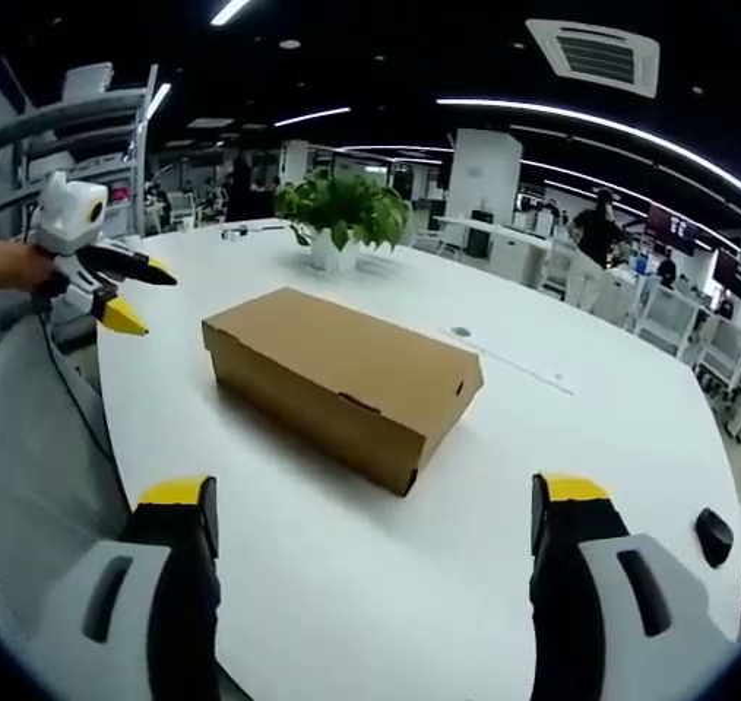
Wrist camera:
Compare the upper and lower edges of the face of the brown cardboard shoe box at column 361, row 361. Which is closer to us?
the lower edge
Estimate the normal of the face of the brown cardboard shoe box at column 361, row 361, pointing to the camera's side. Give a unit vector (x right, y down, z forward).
x=0.10, y=-0.85, z=-0.51
